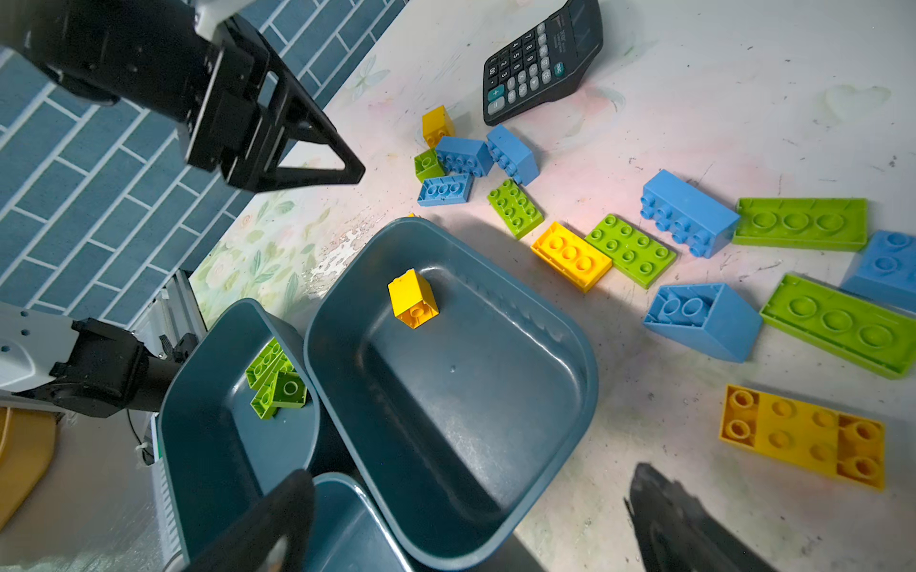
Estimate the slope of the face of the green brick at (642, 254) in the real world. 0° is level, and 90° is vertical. 1 deg.
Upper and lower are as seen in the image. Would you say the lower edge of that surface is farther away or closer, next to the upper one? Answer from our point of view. Closer.
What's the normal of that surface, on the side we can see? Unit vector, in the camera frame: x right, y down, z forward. x=-0.43, y=-0.43, z=-0.79
